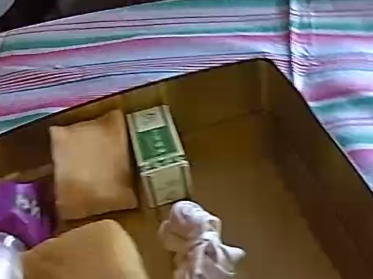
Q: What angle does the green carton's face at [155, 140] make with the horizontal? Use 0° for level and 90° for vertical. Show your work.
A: Normal (right, down, forward): [-0.12, -0.77, -0.62]
Up: [-0.14, -0.76, -0.64]
Result: 1°
